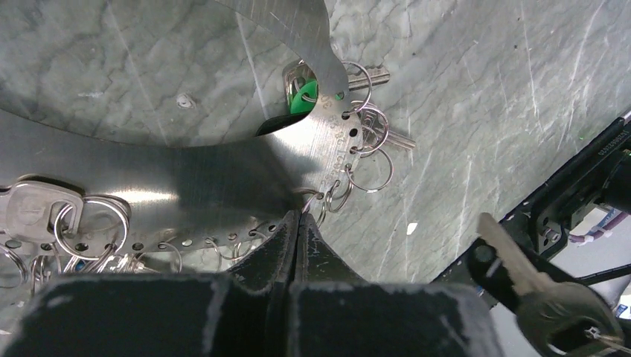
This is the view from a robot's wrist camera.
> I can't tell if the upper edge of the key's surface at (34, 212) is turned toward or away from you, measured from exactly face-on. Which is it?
toward me
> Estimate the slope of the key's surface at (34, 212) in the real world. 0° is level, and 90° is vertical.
3 degrees
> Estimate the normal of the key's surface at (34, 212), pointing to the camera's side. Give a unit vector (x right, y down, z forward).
x=0.41, y=0.48, z=-0.78
